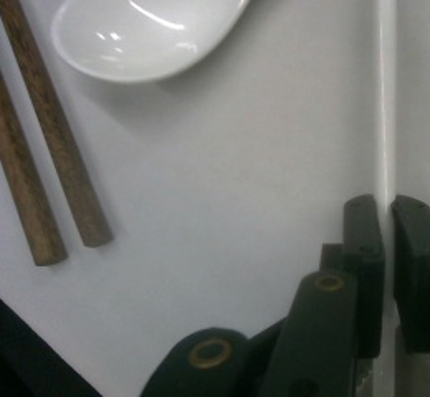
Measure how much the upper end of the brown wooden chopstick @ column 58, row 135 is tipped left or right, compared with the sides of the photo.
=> 21° left.
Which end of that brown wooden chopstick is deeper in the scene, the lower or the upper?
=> The upper end.
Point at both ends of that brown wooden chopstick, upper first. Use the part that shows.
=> column 6, row 0 and column 98, row 245
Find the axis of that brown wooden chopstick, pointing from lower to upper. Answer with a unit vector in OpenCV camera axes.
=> [-0.36, -0.88, 0.31]
